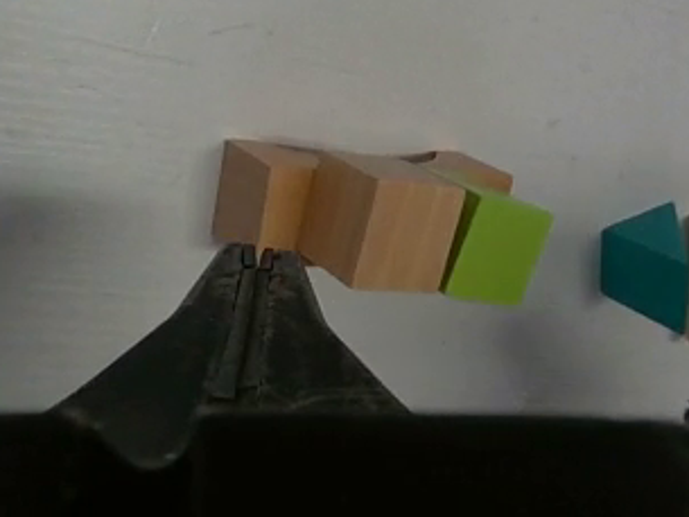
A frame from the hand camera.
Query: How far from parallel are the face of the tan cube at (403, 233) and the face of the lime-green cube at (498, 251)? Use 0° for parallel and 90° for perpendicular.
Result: 2 deg
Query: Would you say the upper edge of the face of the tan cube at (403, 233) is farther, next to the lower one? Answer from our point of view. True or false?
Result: false
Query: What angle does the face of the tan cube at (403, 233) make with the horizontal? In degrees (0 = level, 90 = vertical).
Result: 2 deg
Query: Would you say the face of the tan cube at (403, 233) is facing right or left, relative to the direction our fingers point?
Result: right
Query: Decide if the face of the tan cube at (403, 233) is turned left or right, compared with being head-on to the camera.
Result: right
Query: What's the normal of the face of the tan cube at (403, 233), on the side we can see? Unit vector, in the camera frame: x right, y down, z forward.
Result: x=0.49, y=0.36, z=-0.79
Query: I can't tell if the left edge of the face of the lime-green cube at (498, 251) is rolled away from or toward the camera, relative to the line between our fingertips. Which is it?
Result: toward the camera
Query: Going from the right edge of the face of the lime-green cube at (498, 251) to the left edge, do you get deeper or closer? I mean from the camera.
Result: closer
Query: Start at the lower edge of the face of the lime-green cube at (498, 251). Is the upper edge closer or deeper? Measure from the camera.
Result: closer
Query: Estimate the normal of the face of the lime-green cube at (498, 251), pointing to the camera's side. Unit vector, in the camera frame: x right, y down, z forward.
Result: x=0.52, y=0.36, z=-0.78
